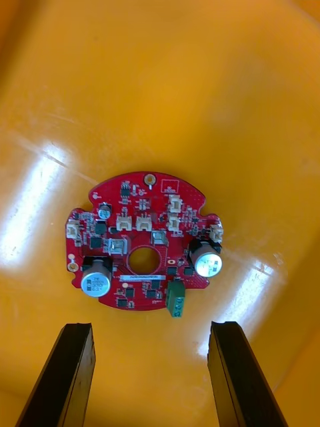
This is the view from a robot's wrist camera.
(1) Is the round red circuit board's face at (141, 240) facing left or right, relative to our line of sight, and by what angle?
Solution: Right by 5 degrees
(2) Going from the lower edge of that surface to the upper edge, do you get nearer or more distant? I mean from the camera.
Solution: Nearer
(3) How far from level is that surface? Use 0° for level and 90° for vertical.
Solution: 7 degrees
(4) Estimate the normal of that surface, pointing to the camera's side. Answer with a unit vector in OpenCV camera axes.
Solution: [0.15, 0.30, -0.94]
